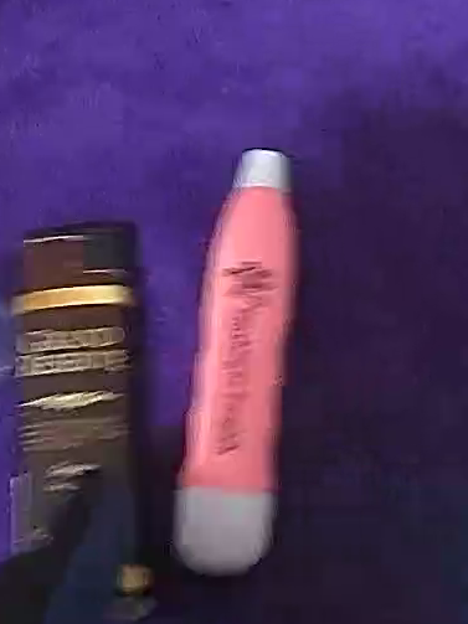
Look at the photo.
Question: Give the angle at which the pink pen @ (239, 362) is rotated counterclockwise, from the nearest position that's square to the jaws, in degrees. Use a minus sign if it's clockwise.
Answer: -7

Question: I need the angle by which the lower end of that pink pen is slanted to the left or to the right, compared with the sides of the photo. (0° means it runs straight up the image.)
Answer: 7° to the left

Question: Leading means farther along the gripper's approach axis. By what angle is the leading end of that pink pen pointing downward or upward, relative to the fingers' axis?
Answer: 48° upward

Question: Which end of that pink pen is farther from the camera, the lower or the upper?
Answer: The upper end

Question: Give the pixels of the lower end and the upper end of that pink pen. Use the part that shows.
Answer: (215, 575) and (265, 149)

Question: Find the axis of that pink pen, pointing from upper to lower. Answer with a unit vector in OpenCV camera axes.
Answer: (-0.12, 0.90, -0.42)

